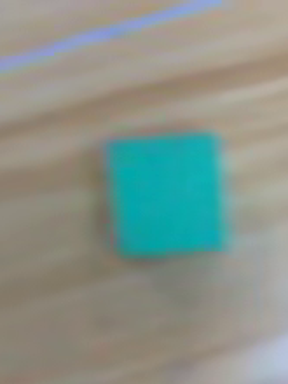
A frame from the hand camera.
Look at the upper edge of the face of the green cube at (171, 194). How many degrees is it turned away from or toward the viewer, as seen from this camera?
Away by 9°
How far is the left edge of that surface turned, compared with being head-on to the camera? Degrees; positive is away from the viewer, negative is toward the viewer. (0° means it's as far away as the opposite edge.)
1
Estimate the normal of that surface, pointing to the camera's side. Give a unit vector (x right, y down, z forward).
[-0.06, -0.15, -0.99]
